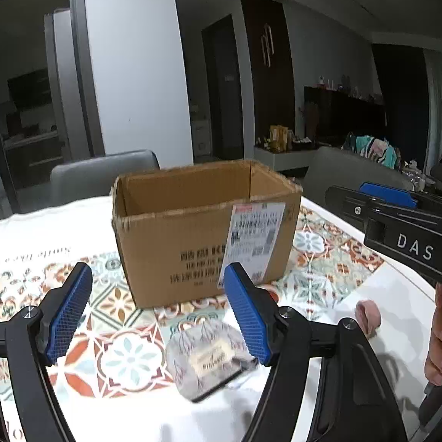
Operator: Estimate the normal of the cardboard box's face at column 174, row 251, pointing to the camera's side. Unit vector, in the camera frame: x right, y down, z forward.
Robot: (0.34, 0.50, -0.80)
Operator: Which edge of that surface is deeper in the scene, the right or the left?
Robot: The right edge
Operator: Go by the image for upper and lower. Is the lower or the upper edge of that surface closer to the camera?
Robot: The upper edge
